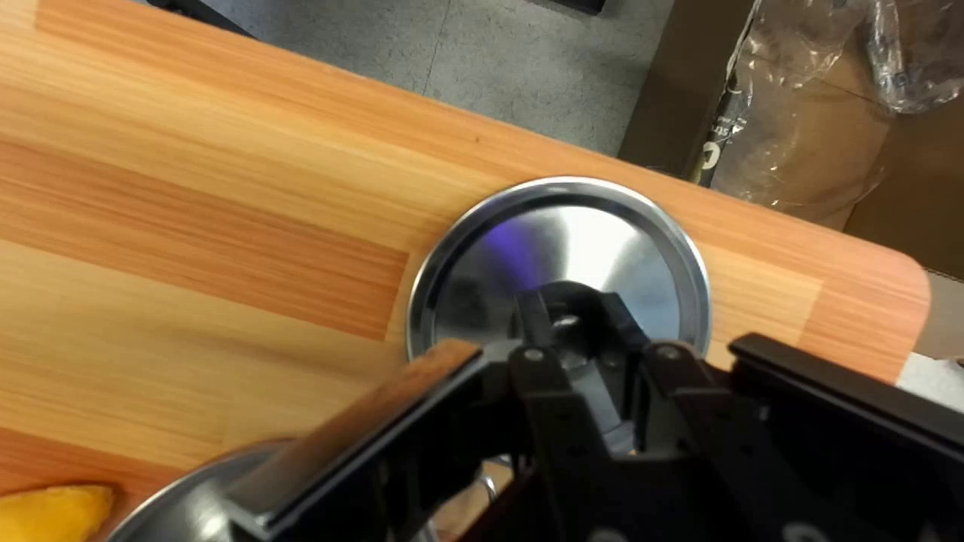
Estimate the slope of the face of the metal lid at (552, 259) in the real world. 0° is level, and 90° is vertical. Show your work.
Normal (right, down, forward): (0.05, 0.19, -0.98)
Up: (0.06, 0.20, -0.98)
Result: 1 degree.
